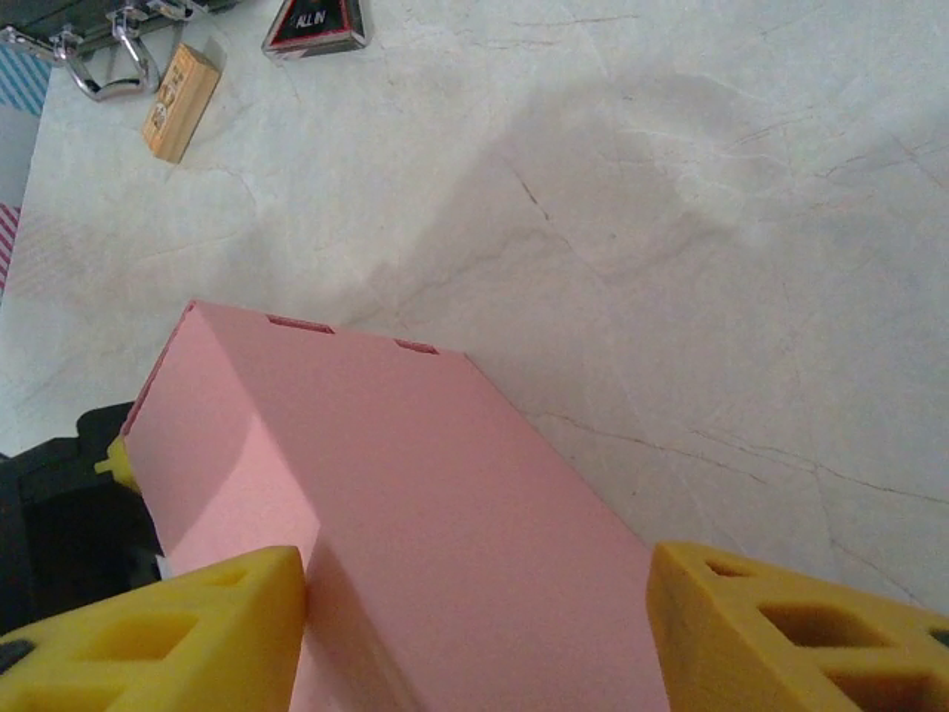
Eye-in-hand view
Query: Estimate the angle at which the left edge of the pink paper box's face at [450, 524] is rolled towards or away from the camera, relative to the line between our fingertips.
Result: Towards by 33 degrees
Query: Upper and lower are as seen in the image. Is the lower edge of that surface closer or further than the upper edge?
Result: Closer
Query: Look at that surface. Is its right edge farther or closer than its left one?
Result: Farther
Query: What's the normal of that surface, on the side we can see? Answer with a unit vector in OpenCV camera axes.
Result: (0.54, -0.78, -0.31)
